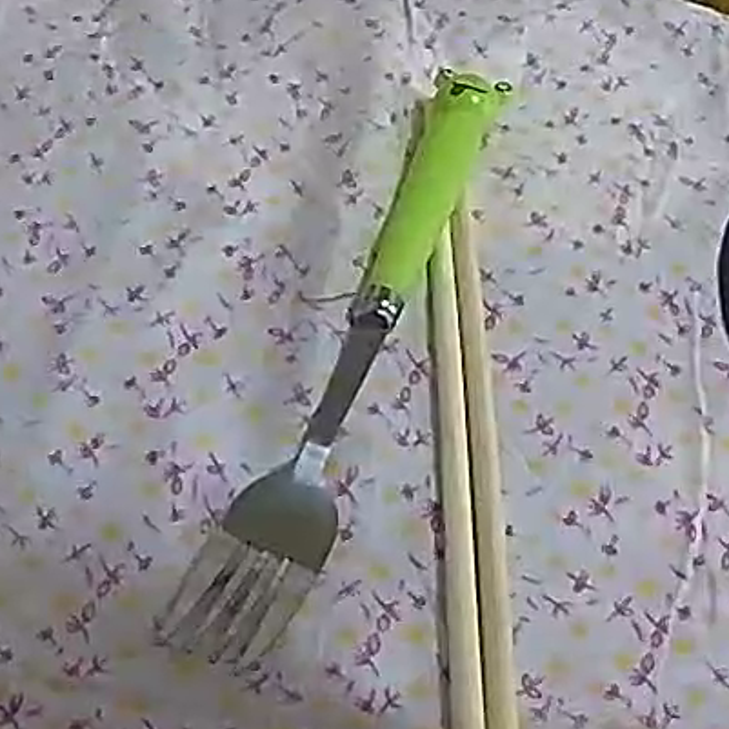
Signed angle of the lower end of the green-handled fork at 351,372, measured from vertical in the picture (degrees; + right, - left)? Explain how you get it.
Ends: lower 210,662; upper 478,72
Result: -24
